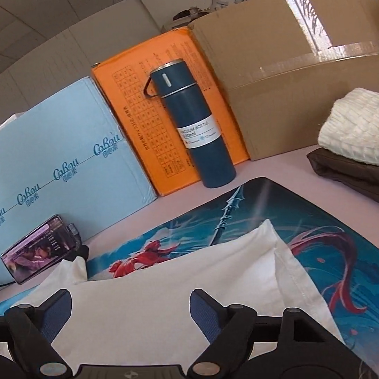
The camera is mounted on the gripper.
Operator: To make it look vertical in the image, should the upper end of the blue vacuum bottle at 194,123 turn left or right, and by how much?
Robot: turn it right by 28°
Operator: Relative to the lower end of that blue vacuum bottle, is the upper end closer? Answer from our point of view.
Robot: yes
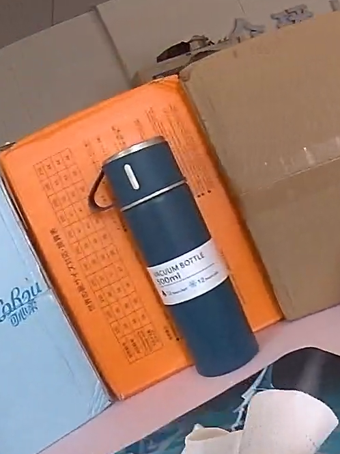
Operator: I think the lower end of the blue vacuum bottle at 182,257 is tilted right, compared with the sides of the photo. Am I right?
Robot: yes
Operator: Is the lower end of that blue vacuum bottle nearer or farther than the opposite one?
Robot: farther
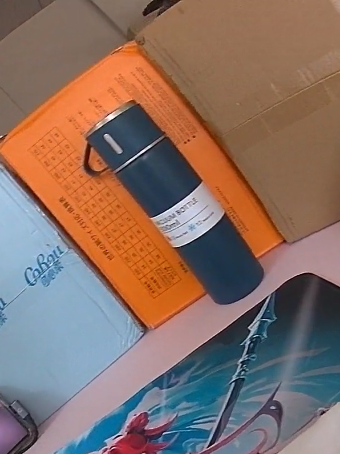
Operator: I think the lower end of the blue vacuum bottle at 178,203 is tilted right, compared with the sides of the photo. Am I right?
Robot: yes
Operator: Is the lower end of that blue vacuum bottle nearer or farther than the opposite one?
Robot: farther
